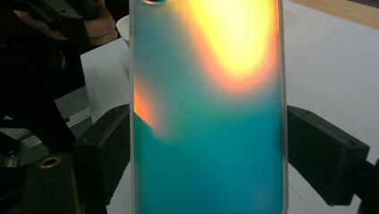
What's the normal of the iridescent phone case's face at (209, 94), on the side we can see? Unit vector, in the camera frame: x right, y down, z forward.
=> (0.06, -0.07, -1.00)
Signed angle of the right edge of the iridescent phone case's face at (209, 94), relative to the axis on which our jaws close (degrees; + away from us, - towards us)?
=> 3
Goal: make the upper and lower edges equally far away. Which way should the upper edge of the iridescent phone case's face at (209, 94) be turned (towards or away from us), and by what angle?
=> Turn it towards us by 8 deg
